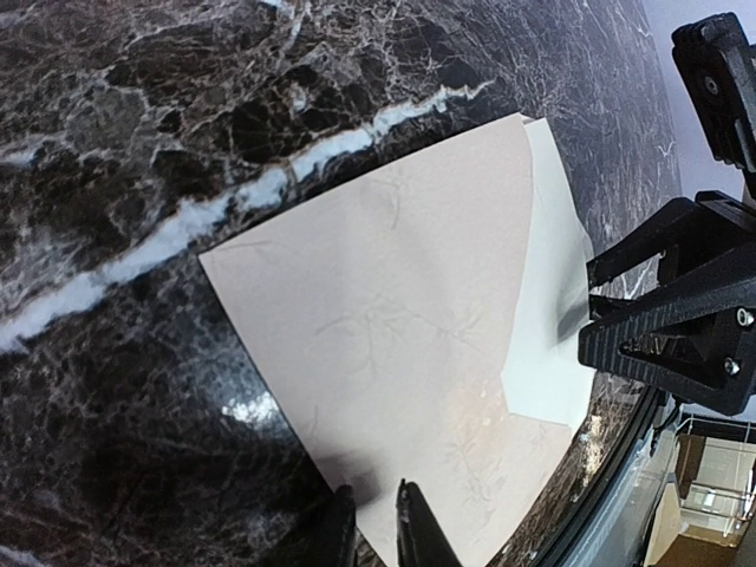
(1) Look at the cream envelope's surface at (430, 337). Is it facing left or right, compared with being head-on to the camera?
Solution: right
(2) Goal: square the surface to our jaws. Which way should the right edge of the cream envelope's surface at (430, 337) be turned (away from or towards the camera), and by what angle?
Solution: turn it towards the camera by 38°
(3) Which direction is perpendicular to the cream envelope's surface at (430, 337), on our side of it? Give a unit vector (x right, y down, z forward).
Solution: x=0.63, y=0.03, z=-0.78
